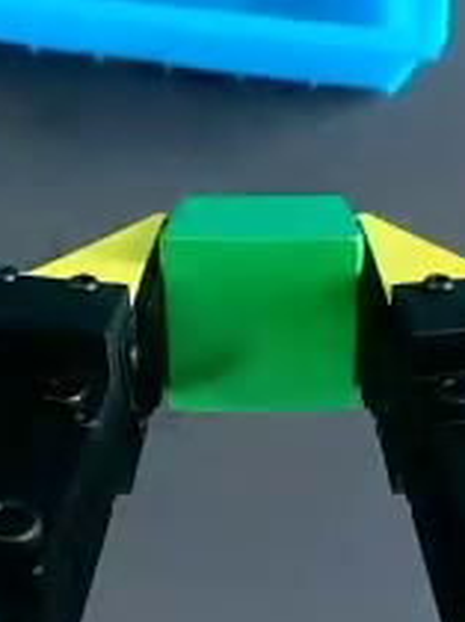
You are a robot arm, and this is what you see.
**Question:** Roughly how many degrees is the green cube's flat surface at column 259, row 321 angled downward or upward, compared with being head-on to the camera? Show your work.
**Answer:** Normal (right, down, forward): (0.01, 0.39, -0.92)
Result: down by 24 degrees

